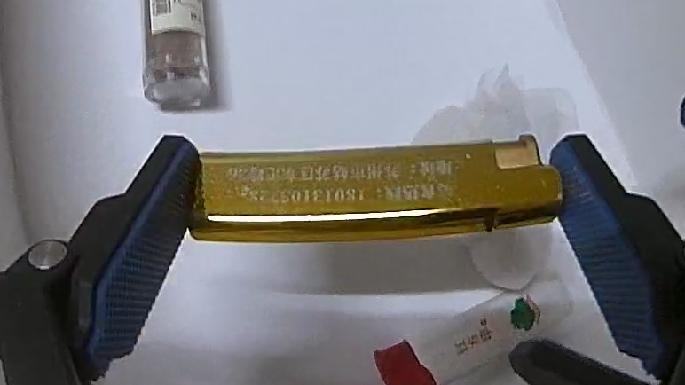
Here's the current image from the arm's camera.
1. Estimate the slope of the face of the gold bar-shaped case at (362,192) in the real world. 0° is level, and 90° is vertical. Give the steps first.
Normal (right, down, forward): (-0.09, -0.28, -0.96)
Up: (0.17, -0.18, -0.97)
Result: 16 deg.
